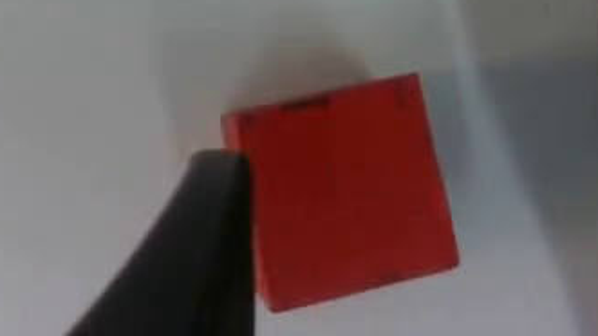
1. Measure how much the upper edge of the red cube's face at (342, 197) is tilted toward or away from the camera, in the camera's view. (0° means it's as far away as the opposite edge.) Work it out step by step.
Normal (right, down, forward): [0.13, 0.01, -0.99]
Result: Toward the camera by 2 degrees.
